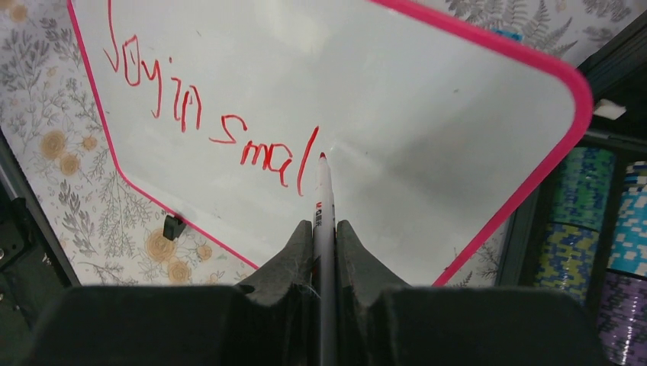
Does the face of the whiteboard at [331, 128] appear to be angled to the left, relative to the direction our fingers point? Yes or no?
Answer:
Yes.
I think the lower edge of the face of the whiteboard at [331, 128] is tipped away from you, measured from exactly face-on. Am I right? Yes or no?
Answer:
Yes.
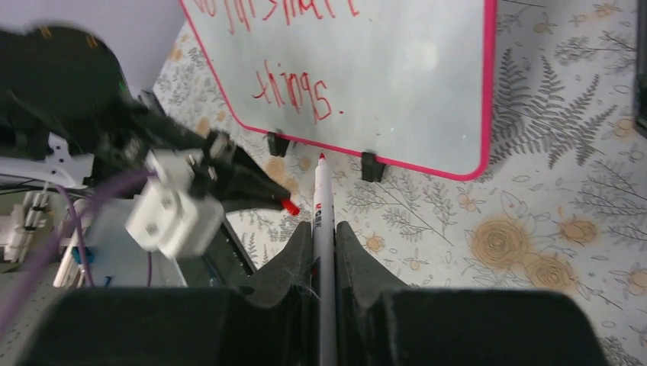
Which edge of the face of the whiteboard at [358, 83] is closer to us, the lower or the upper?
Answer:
The upper edge.
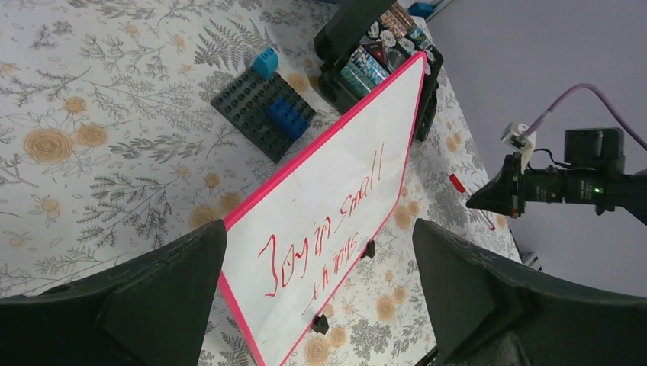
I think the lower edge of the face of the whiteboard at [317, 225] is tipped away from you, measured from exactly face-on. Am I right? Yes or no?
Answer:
Yes.
